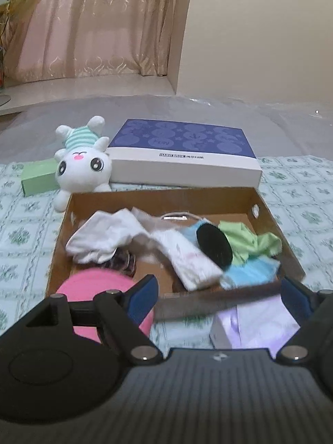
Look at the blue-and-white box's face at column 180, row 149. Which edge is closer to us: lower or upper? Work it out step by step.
Normal (right, down, forward): x=0.03, y=-0.75, z=-0.66
Result: Lower
